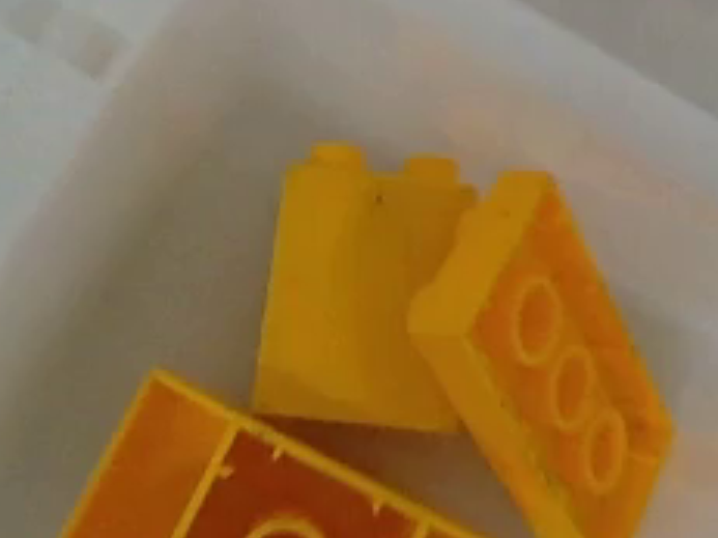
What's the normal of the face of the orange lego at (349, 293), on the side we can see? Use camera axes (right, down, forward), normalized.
[-0.01, -0.11, -0.99]
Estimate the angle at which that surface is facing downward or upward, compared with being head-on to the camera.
Up by 5 degrees
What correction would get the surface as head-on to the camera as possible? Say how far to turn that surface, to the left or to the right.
Turn it right by 1 degree
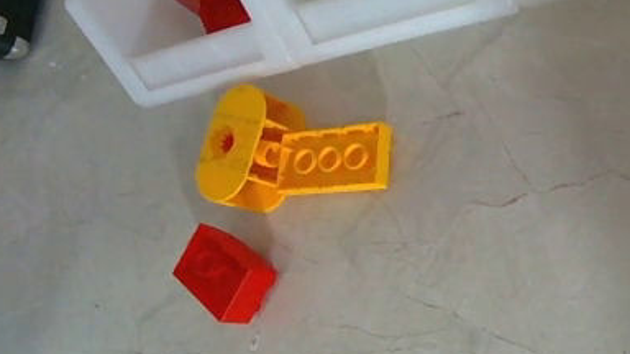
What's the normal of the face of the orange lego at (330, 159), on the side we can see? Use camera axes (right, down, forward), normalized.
[-0.62, -0.28, -0.73]
